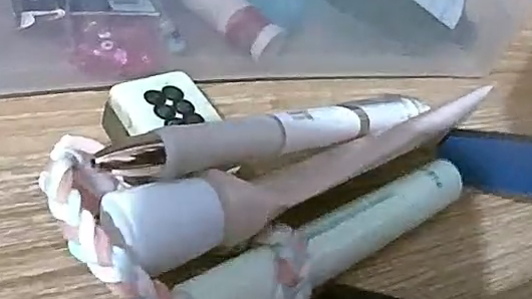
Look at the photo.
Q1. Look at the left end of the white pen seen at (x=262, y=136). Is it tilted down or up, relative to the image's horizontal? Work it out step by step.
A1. Ends: left (x=94, y=169); right (x=429, y=105)
Result: Down.

